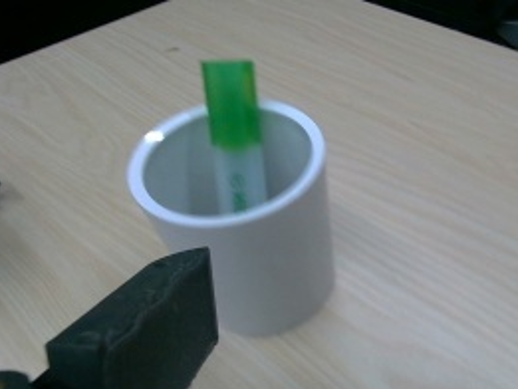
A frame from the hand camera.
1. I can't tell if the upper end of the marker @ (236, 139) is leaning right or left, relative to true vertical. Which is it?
Right.
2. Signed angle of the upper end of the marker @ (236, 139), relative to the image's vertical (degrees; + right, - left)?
-5
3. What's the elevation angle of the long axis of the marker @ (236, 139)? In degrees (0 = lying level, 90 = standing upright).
74°.
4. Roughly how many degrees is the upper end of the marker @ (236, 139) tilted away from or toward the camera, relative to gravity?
13° away from the camera.
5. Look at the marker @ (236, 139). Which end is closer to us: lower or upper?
The upper end.
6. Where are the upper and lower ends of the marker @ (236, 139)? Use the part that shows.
(229, 59) and (243, 212)
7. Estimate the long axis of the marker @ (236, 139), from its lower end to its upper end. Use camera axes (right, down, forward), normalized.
x=-0.05, y=-0.87, z=-0.49
